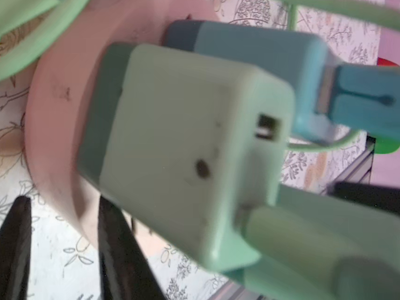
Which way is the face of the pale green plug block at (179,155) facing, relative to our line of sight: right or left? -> left
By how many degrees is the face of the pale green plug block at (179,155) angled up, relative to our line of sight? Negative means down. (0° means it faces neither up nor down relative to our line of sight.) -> 1
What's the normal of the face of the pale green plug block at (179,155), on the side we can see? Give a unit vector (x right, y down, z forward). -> x=-0.49, y=-0.02, z=-0.87
